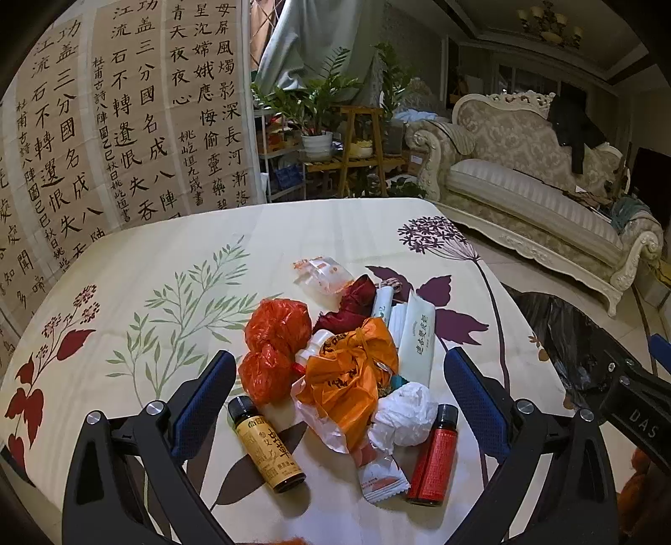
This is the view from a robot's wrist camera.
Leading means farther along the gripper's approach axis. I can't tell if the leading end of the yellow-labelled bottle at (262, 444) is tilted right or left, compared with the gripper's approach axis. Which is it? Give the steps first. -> Ends: upper (234, 398); lower (293, 488)
Axis, lower to upper (right, down, forward): x=-0.62, y=-0.43, z=0.66
Fingers: x=0.00, y=-0.23, z=0.97
Result: left
